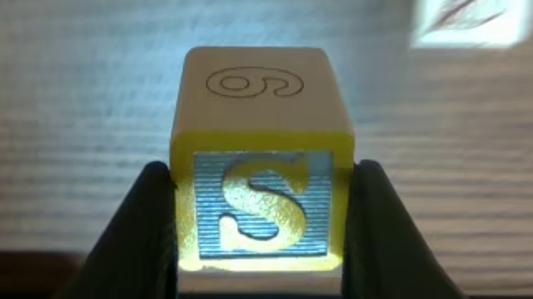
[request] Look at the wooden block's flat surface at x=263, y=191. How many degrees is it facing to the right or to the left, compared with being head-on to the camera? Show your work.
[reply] Normal (right, down, forward): x=0.06, y=0.53, z=-0.85
Result: 4° right
